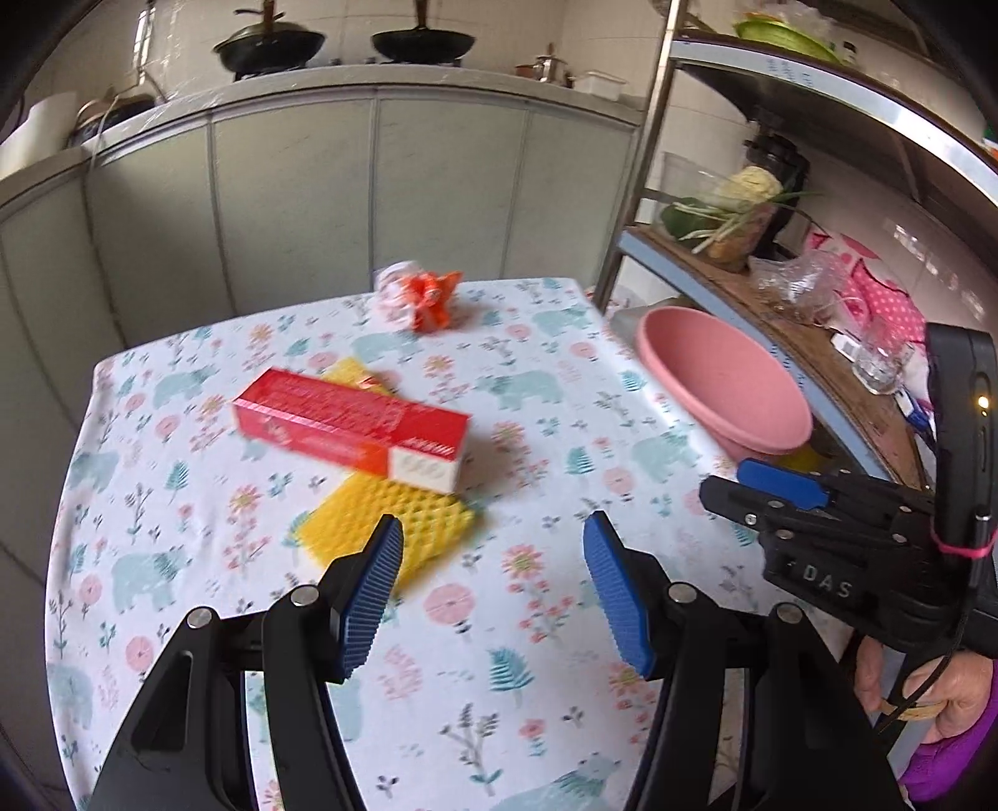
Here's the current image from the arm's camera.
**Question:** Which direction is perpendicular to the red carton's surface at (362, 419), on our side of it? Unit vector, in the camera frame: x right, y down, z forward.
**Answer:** x=0.19, y=-0.77, z=-0.60

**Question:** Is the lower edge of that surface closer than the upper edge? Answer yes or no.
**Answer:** Yes.

